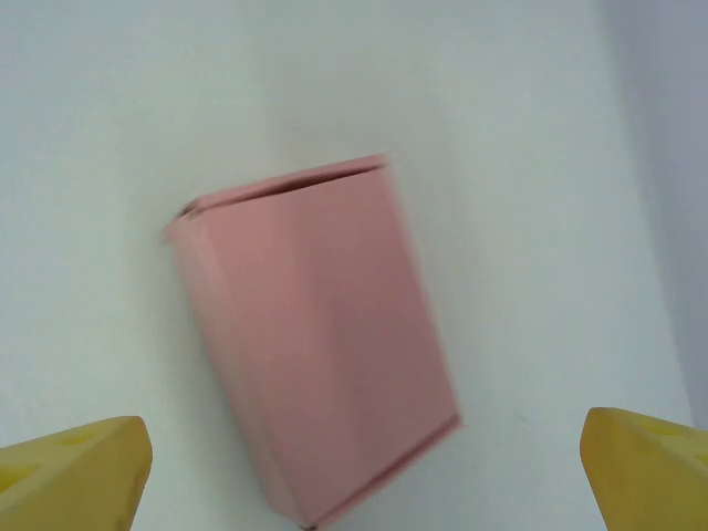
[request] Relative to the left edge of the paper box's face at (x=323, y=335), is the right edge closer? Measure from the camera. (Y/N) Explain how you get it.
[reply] Normal (right, down, forward): (0.53, -0.06, -0.85)
Result: N
